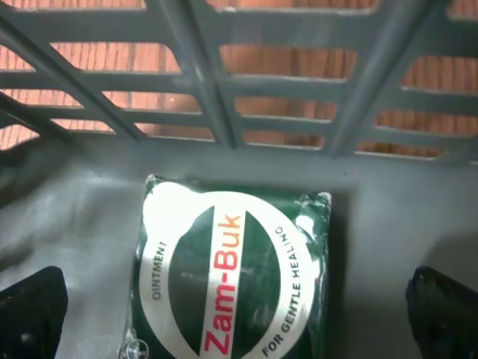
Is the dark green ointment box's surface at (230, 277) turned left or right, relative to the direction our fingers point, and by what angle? 8° left
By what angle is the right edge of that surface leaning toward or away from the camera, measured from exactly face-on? 8° toward the camera
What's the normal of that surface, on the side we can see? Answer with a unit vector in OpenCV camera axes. x=-0.11, y=-0.08, z=-0.99
